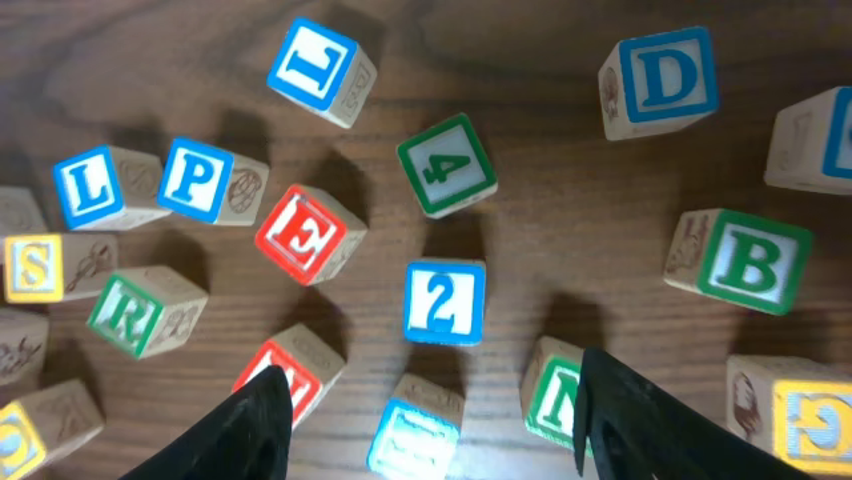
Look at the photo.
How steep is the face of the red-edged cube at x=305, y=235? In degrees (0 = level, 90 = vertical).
1 degree

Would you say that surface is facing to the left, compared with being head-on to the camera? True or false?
true

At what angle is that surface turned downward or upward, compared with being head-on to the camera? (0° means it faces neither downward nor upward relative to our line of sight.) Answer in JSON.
{"direction": "none", "degrees": 0}

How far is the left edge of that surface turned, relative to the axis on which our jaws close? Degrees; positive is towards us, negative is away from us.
-8

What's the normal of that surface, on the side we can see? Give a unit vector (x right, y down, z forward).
(-0.14, 0.01, -0.99)

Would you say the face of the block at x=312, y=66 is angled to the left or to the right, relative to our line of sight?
left

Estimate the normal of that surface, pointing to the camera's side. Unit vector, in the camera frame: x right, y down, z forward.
(-0.15, 0.02, -0.99)

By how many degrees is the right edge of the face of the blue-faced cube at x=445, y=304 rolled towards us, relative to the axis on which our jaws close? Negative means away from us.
9

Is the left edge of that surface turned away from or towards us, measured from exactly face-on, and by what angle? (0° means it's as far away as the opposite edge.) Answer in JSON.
{"direction": "away", "degrees": 6}

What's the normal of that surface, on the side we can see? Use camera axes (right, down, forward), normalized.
(-0.15, 0.01, -0.99)

